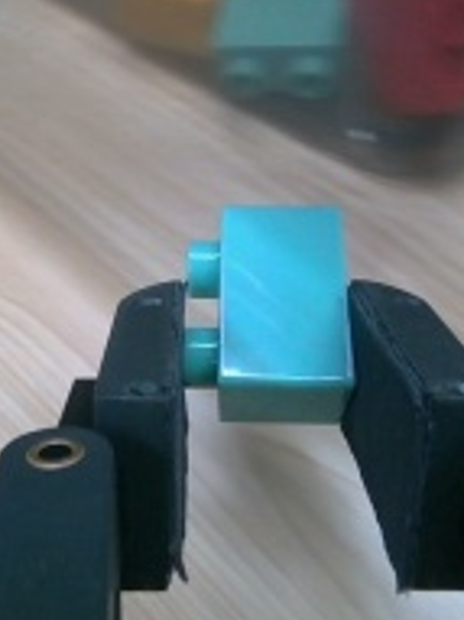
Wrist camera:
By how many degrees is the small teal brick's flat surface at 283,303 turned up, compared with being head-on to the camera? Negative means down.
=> 36
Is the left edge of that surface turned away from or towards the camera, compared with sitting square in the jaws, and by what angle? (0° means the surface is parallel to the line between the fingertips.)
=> Away by 2 deg.
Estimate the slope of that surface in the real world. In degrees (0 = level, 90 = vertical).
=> 7 deg.
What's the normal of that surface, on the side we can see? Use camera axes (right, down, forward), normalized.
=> (0.00, -0.58, -0.82)
